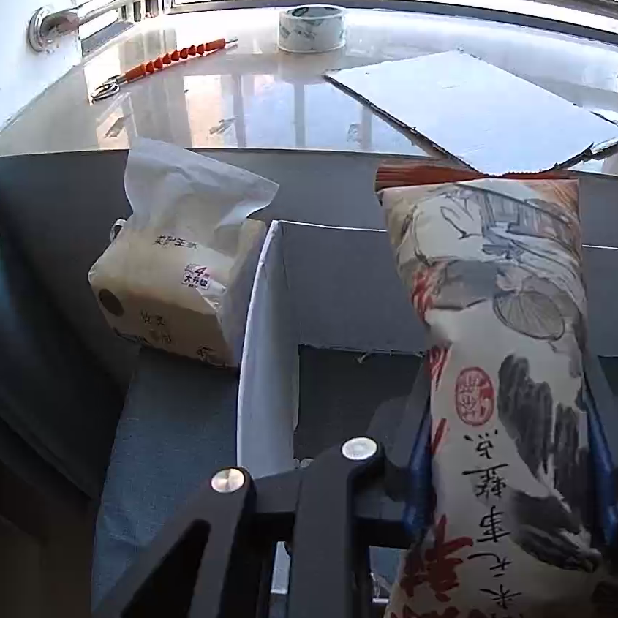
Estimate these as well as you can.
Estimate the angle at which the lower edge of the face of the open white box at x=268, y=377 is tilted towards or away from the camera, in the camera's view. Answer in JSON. {"direction": "towards", "degrees": 5}
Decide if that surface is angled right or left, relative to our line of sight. Right
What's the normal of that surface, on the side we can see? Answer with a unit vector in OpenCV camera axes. (0.99, -0.02, -0.15)
